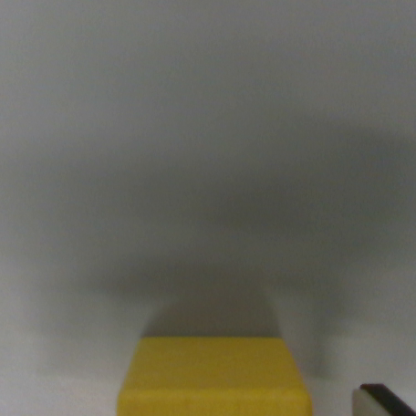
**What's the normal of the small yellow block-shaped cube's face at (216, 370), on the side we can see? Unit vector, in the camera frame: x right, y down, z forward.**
x=-0.01, y=-0.99, z=-0.10

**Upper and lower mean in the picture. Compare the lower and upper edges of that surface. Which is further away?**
the upper edge

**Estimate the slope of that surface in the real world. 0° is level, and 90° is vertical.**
88 degrees

